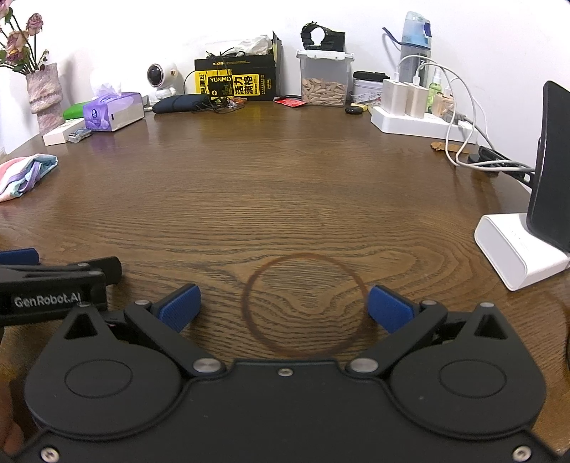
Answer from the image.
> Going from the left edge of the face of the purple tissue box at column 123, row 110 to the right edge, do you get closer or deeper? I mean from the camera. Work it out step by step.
Normal (right, down, forward): x=0.91, y=0.22, z=-0.36
Result: deeper
